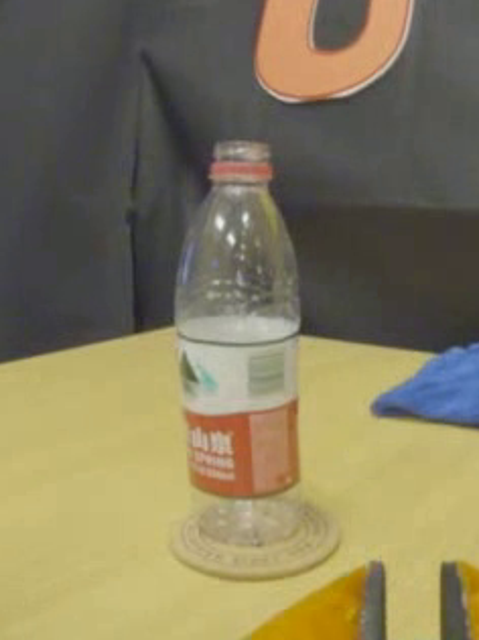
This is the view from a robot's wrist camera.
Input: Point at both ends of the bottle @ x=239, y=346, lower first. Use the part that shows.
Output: x=251, y=548 and x=242, y=142
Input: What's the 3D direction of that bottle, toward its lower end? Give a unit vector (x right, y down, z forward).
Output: [0.01, 0.99, 0.13]
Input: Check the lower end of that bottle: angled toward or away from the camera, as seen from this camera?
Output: away
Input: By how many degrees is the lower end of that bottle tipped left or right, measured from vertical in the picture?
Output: 1 degree right
